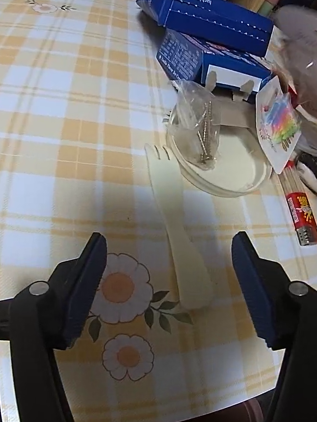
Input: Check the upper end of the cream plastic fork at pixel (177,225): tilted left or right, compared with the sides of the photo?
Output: Left
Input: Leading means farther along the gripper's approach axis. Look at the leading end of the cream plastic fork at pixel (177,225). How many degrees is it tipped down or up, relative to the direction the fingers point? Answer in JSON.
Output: {"direction": "up", "degrees": 44}
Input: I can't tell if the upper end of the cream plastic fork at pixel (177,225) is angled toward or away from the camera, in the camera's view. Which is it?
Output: Away
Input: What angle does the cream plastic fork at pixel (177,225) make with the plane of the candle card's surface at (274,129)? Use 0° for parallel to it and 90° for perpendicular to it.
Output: 21 degrees
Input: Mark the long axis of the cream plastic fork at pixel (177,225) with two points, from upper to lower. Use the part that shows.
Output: (156,141) and (198,308)
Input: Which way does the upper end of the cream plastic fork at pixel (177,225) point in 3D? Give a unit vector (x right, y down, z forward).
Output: x=-0.20, y=-0.91, z=0.37
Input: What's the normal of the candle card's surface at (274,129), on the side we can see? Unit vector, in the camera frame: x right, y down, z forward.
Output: x=0.52, y=-0.07, z=-0.85
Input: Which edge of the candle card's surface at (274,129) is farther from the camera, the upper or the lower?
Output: Upper
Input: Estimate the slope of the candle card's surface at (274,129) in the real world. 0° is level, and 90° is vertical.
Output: 22 degrees
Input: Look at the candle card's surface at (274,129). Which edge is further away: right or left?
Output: Right
